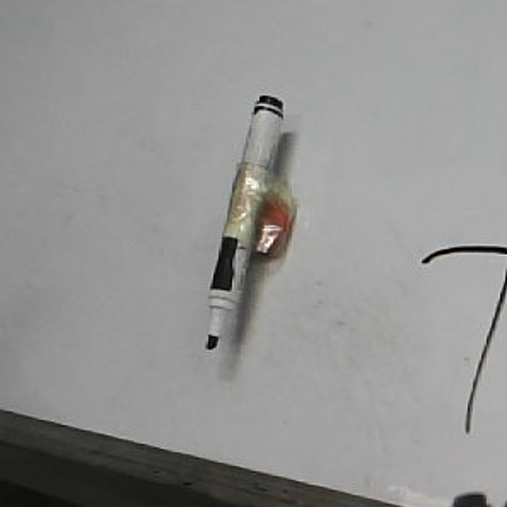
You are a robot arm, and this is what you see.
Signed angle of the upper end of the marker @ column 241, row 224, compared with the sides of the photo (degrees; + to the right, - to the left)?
13

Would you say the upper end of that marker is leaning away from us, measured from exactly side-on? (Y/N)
Y

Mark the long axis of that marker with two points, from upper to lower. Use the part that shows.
column 270, row 96 and column 212, row 350

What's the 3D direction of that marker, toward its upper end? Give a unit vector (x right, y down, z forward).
[0.22, -0.95, 0.22]

